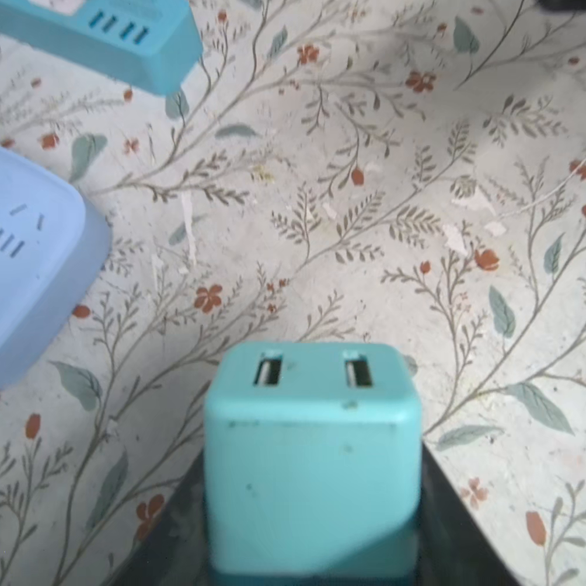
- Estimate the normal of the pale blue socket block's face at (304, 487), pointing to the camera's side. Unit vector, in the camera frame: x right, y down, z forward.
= (-0.04, 0.22, -0.97)
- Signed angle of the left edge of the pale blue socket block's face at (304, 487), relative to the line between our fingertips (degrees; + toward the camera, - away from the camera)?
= 0
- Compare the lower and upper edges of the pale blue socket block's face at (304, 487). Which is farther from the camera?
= the lower edge
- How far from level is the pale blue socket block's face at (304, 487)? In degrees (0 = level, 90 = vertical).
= 29 degrees
